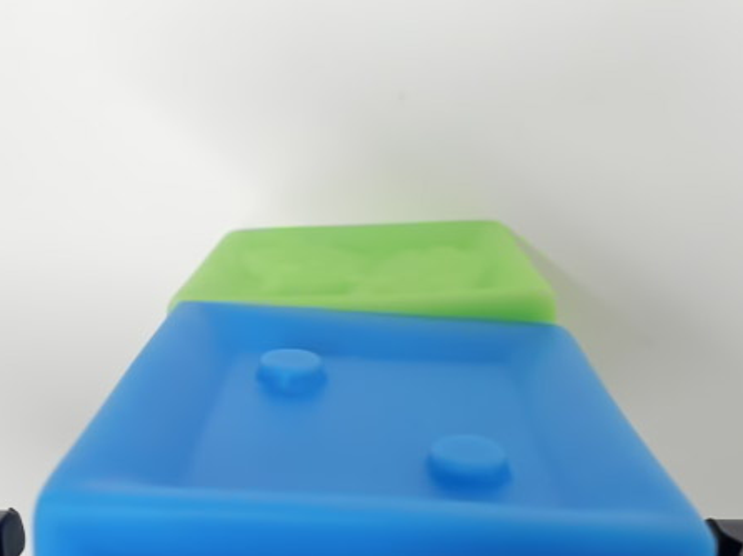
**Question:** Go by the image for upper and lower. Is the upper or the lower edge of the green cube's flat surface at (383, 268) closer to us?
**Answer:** lower

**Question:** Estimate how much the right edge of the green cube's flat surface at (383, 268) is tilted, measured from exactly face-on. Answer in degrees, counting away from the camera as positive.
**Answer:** -3

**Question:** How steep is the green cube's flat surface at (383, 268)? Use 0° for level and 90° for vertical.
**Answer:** 87 degrees

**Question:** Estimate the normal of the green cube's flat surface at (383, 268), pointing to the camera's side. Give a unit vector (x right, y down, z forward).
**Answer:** [-0.02, -0.96, -0.27]

